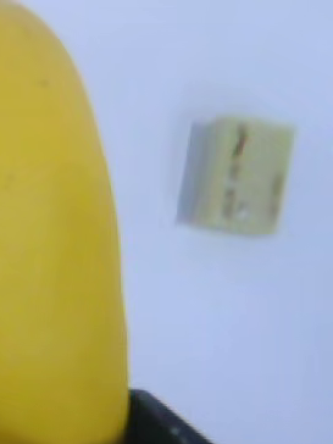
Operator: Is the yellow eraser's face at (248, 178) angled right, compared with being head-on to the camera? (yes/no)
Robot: Yes.
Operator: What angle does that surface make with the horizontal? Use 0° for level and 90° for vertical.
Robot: 3 degrees.
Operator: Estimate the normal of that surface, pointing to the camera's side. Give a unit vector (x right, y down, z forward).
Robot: x=0.31, y=-0.02, z=-0.95
